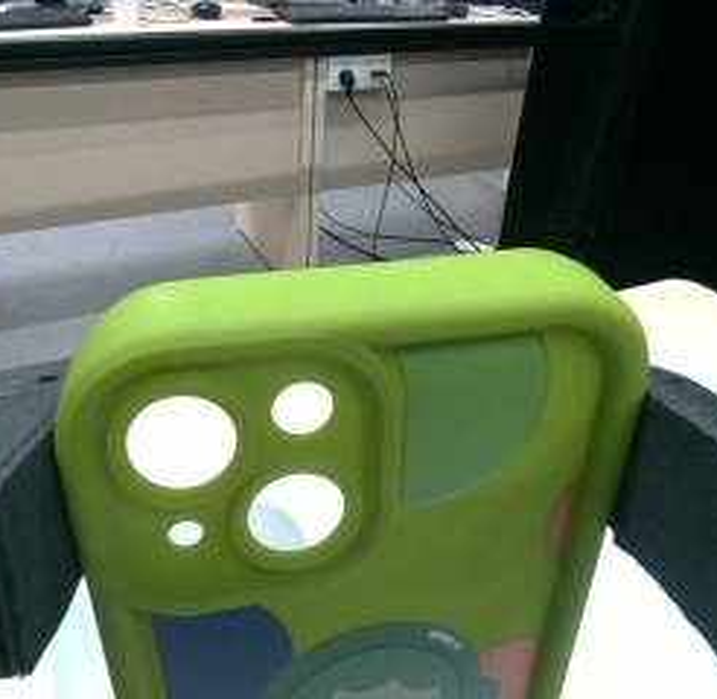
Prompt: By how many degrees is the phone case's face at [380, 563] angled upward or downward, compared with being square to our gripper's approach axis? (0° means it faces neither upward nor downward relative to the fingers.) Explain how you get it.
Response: Normal (right, down, forward): x=0.23, y=0.37, z=-0.90
Fingers: x=-0.09, y=-0.30, z=0.95
Result: Down by 5 degrees

